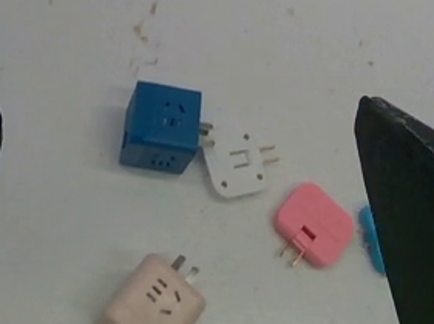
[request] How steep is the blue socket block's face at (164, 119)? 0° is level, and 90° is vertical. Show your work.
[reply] Normal (right, down, forward): x=0.29, y=-0.34, z=-0.90
Up: x=0.28, y=-0.35, z=-0.89
Result: 1 deg
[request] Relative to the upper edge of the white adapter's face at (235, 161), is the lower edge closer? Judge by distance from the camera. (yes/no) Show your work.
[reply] Normal (right, down, forward): x=0.30, y=-0.36, z=-0.88
Result: yes
